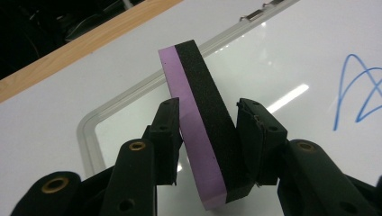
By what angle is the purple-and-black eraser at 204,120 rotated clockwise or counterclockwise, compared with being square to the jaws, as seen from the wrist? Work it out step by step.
Ends: upper 181,43; lower 228,203
Axis, lower to upper (right, down, forward): [-0.23, -0.87, 0.43]
Fingers: [0.00, -0.30, 0.95]
Result: counterclockwise by 18°
